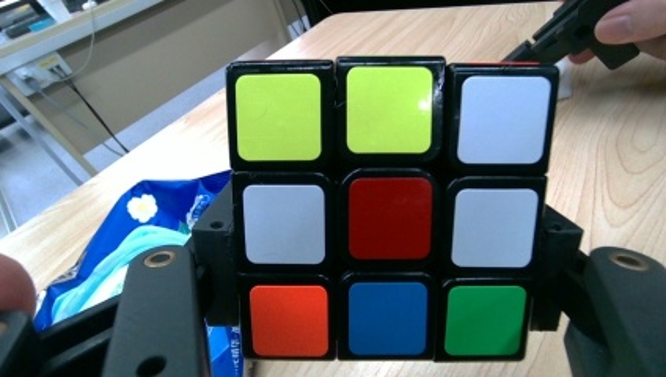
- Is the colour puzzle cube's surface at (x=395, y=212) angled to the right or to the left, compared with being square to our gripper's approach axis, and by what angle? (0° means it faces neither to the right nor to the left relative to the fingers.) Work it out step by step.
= Normal (right, down, forward): (-0.05, 0.17, -0.98)
Fingers: (0.00, -0.30, 0.95)
Result: To the left by 3°
